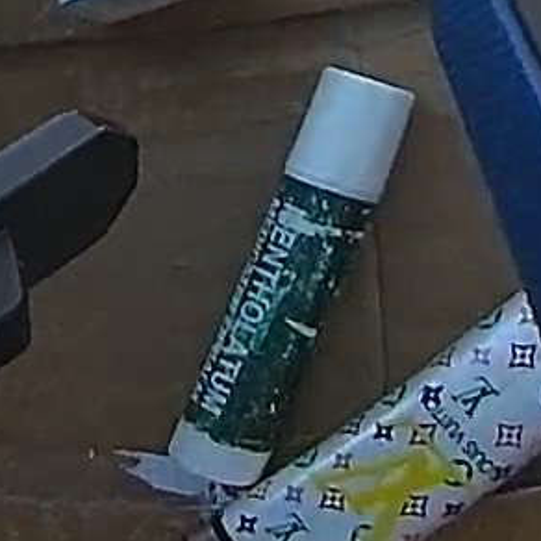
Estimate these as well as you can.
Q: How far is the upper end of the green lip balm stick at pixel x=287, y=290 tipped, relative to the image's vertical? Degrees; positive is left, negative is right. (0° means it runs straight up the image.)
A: -24
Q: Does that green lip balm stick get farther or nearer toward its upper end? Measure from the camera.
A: Nearer.
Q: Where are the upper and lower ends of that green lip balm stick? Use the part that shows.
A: x=375, y=78 and x=190, y=496
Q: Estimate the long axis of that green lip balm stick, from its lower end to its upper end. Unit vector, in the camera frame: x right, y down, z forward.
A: (0.37, -0.91, -0.17)
